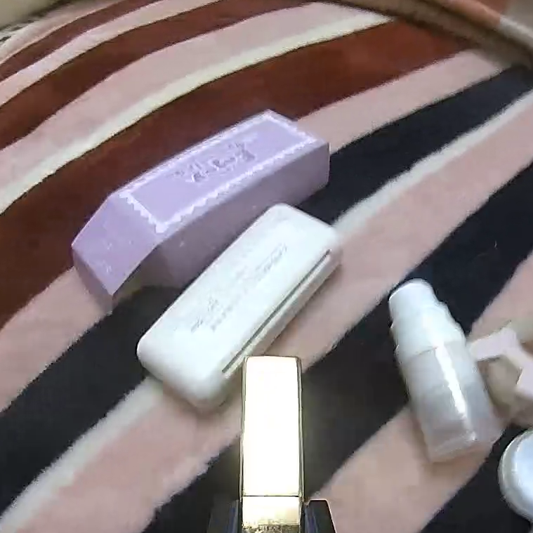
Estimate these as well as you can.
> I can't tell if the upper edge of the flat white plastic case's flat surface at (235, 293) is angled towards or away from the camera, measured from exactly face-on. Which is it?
Away.
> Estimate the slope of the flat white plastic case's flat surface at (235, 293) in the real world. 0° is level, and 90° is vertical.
1°.
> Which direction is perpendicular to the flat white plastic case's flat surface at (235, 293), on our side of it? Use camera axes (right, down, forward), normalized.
(-0.05, -0.59, -0.81)
